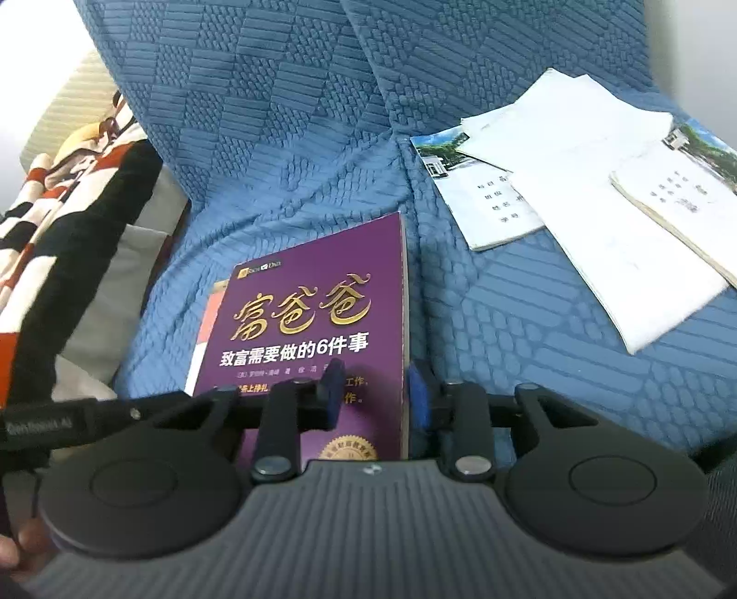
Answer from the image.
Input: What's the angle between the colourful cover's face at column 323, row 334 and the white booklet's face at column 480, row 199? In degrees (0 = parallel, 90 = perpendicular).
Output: 3 degrees
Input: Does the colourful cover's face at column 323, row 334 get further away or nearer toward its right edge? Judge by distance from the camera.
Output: Nearer
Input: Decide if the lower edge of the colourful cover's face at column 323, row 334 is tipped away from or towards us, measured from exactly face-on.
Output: Towards
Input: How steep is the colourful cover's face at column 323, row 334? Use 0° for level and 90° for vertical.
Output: 4 degrees
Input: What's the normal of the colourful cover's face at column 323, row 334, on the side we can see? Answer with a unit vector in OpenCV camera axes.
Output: x=-0.41, y=-0.58, z=-0.71
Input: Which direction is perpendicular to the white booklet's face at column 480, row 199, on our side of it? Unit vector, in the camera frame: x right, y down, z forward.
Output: x=-0.36, y=-0.57, z=-0.74
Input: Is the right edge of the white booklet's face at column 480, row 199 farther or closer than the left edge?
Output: Closer
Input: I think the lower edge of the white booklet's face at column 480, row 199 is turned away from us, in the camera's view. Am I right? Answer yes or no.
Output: No
